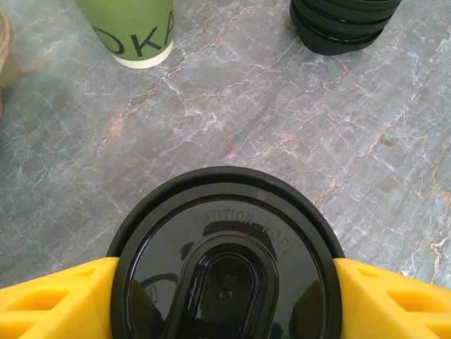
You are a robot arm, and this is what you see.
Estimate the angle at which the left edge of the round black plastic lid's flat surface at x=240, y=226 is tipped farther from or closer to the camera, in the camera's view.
closer by 4°
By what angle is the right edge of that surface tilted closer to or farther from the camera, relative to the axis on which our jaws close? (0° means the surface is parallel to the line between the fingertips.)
farther by 2°
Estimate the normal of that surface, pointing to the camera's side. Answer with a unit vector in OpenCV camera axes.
(0.01, -0.31, -0.95)
